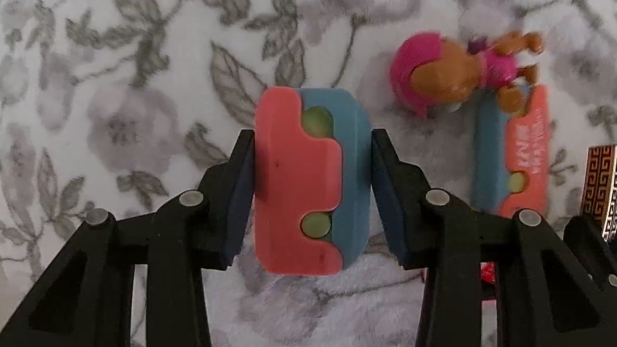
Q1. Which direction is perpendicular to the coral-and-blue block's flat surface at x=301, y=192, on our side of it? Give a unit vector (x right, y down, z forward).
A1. (-0.04, 0.07, -1.00)

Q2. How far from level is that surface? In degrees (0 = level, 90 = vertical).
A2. 4°

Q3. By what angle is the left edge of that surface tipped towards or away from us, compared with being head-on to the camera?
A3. Away by 4°

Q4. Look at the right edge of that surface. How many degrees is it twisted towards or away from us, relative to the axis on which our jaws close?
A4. Towards by 3°

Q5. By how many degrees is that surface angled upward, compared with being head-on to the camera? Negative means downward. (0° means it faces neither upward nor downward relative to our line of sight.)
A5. -7

